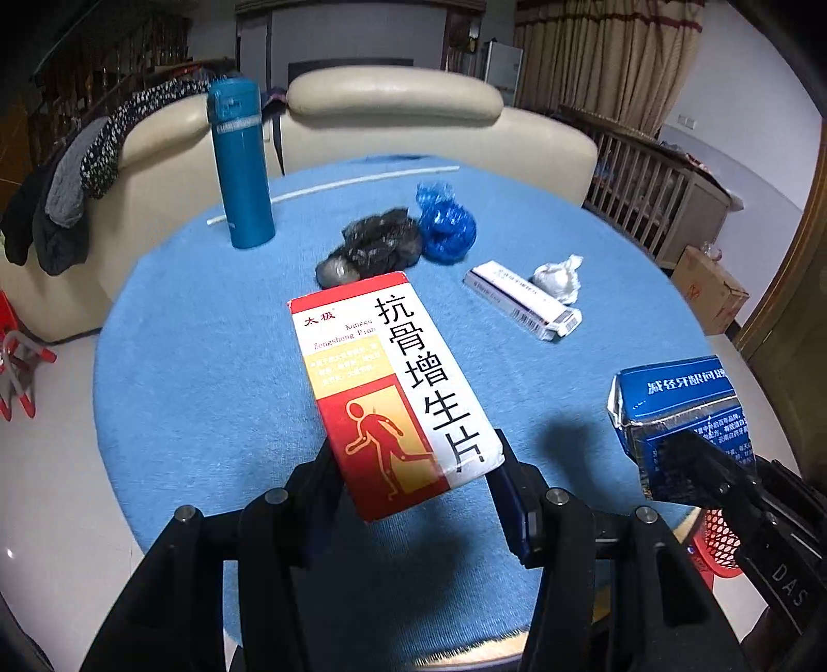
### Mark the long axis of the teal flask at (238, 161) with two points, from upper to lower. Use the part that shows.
(226, 76) and (258, 246)

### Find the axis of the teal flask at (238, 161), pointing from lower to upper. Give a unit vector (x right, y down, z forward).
[0.06, -0.66, -0.75]

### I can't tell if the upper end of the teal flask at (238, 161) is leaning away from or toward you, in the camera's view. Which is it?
toward

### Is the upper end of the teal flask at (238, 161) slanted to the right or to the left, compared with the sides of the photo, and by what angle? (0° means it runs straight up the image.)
11° left

